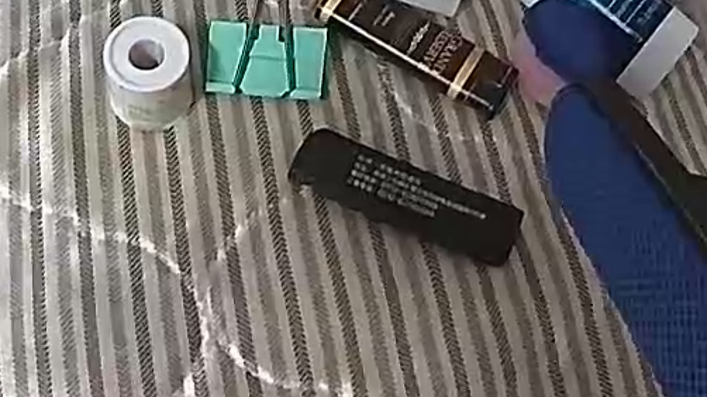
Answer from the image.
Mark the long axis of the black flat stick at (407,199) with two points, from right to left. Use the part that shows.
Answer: (519,244) and (296,150)
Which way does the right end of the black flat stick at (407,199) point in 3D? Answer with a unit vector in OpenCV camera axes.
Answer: [0.91, 0.42, -0.01]
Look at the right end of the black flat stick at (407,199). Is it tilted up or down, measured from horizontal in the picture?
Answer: down
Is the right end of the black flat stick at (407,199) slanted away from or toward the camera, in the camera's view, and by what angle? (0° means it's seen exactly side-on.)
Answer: away by 3 degrees
